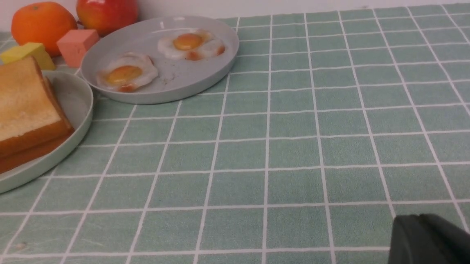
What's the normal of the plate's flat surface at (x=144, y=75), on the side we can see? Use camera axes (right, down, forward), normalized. [-0.08, -0.74, -0.67]
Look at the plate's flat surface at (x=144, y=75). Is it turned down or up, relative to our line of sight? Up
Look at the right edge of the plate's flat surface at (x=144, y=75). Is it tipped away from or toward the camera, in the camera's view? Toward the camera
